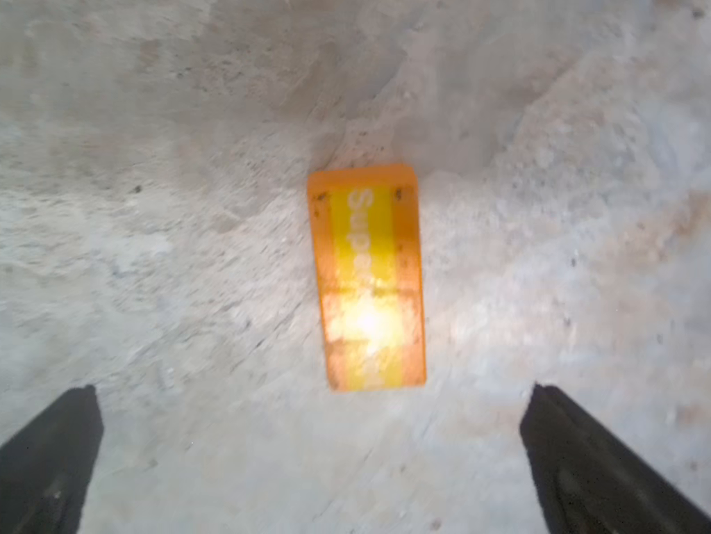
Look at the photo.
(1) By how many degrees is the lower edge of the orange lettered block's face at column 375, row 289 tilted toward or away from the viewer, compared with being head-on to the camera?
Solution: Away by 31 deg.
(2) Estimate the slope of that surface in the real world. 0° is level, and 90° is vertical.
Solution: 0 deg.
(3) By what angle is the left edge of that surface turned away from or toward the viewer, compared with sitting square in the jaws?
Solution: Away by 3 deg.
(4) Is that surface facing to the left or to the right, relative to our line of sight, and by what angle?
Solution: Right by 6 deg.
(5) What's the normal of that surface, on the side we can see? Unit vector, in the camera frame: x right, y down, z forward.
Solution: x=0.05, y=0.47, z=-0.88
